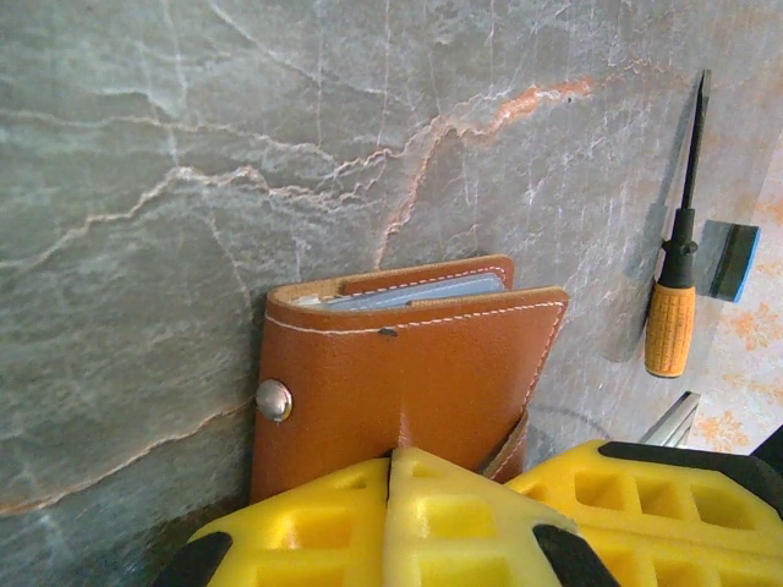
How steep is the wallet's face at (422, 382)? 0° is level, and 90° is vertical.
8 degrees
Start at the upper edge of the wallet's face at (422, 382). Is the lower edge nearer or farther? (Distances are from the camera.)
Farther
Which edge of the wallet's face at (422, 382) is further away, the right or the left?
The right edge
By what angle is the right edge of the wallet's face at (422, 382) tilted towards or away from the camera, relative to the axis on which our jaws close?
40 degrees away from the camera
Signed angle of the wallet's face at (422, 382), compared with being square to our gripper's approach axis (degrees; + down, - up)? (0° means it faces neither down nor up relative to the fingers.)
-3
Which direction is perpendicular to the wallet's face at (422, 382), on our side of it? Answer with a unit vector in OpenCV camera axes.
(0.64, 0.29, -0.71)
